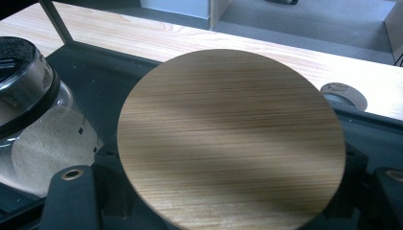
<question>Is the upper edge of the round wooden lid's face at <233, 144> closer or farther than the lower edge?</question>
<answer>Farther</answer>
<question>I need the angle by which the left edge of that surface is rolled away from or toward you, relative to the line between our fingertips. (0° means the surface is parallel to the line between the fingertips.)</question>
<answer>0°</answer>
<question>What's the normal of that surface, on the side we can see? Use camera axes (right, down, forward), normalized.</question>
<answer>x=0.01, y=-0.54, z=-0.84</answer>
